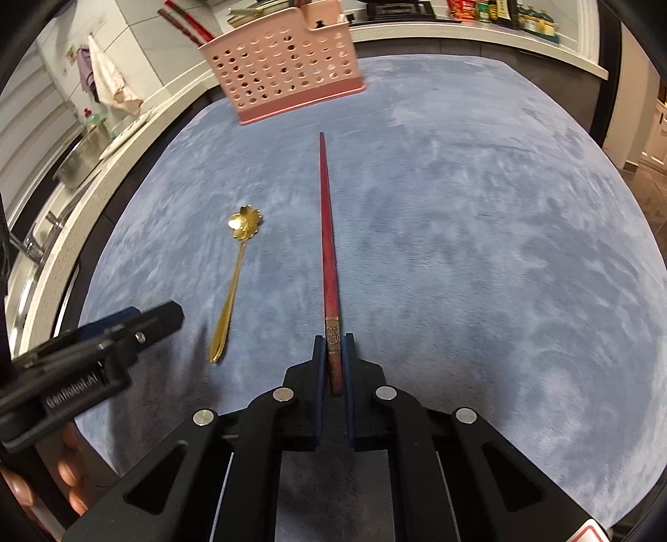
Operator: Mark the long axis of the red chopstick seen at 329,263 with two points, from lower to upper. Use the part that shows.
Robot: 337,395 and 321,132
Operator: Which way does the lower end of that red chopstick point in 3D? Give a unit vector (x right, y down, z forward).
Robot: [0.06, 0.83, -0.55]
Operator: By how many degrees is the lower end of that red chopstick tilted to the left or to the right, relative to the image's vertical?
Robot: To the right by 3 degrees
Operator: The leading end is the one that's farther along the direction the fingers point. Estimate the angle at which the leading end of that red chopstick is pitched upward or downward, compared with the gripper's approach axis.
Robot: Upward by 44 degrees
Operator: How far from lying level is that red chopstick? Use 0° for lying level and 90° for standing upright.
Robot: 2 degrees
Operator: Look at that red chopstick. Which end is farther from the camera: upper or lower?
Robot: The upper end
